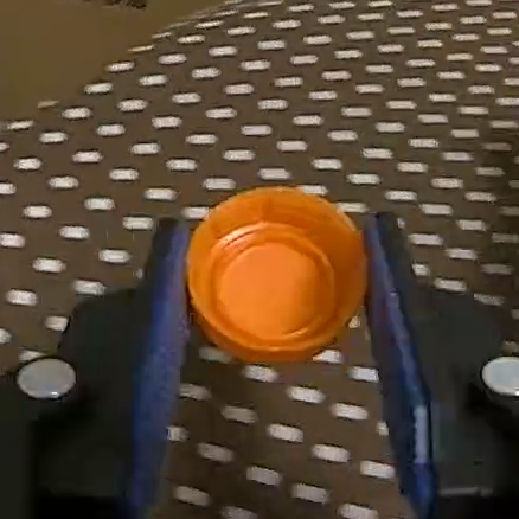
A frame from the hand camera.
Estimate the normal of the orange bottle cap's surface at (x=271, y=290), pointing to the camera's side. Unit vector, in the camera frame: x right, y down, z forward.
x=0.05, y=-0.30, z=-0.95
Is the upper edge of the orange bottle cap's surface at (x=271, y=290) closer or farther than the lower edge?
Farther.
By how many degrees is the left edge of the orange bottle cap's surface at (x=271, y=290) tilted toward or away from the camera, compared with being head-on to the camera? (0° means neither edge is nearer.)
Toward the camera by 4°.
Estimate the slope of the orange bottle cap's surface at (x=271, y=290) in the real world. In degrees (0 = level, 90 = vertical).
14°.
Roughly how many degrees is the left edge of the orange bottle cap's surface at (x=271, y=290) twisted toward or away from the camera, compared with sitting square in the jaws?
Toward the camera by 3°.
